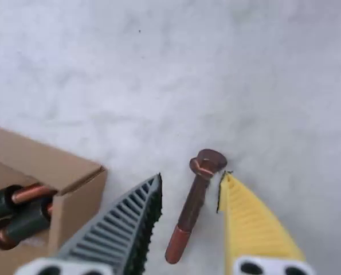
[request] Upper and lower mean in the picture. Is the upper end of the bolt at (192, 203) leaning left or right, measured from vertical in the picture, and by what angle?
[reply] 20 degrees right
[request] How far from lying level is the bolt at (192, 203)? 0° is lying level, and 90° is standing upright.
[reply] 0 degrees
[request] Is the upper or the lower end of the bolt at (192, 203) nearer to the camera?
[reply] upper
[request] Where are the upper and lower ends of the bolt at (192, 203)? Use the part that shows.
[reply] (212, 149) and (170, 263)
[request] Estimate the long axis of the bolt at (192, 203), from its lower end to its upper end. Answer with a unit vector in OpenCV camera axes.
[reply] (0.29, -0.92, -0.28)
